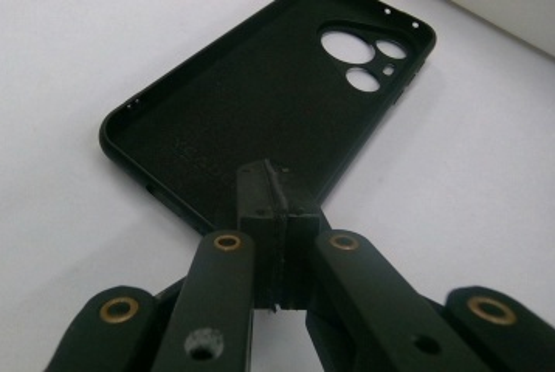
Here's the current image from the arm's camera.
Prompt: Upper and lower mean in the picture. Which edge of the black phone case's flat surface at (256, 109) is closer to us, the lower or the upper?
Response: the lower edge

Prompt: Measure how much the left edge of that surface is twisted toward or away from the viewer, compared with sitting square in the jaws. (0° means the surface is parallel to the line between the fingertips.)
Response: 7 degrees toward the viewer

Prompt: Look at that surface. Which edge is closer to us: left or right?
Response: the left edge

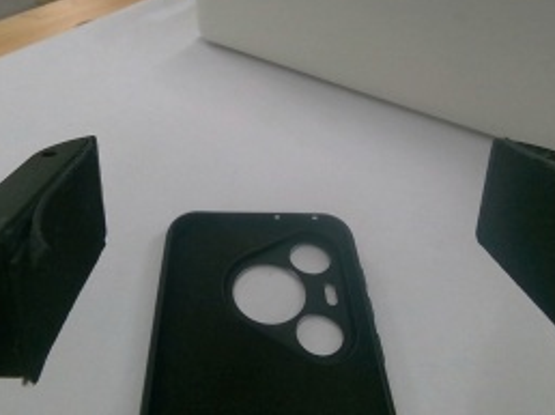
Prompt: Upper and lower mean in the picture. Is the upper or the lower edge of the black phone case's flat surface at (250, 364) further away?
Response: the upper edge

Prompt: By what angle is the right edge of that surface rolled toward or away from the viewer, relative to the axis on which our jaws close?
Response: 3 degrees away from the viewer

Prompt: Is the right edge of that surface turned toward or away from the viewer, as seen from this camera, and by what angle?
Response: 4 degrees away from the viewer

